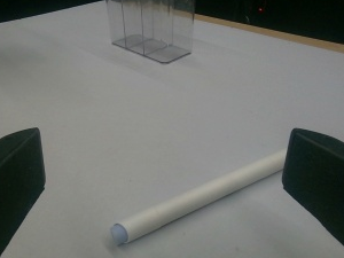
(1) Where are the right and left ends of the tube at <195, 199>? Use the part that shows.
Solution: <290, 156> and <105, 240>
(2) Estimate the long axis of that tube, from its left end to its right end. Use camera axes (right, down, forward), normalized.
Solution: x=0.85, y=-0.29, z=0.44
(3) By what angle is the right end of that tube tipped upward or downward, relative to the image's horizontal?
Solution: 24° up.
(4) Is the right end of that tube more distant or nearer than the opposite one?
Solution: More distant.
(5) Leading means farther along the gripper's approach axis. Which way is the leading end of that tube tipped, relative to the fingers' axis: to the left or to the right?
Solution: Right.
